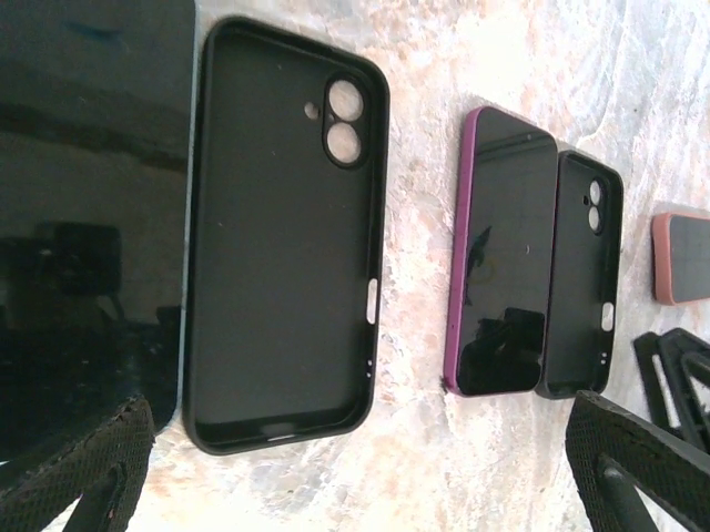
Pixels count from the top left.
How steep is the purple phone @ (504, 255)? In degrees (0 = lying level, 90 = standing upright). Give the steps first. Ends: upper (516, 106); lower (491, 400)
Axis, lower to upper (right, down, forward): x=0.10, y=-0.99, z=0.04
Up: x=0.61, y=0.00, z=-0.79
Result: 1 degree
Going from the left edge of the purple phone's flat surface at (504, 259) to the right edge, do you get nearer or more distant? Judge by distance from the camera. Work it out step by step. Normal (right, down, forward): x=0.54, y=0.02, z=-0.84
Result: More distant
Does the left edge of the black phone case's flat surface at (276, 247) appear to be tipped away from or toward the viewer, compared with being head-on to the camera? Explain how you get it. Normal (right, down, forward): x=0.57, y=-0.01, z=-0.82
Result: Toward
